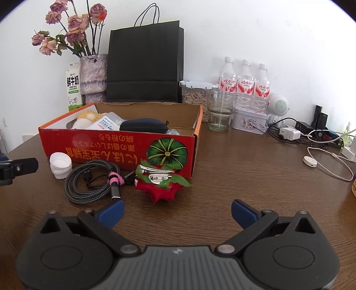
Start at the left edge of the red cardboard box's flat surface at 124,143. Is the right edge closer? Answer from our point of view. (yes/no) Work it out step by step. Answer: Normal (right, down, forward): x=-0.15, y=0.45, z=-0.88
Result: Yes
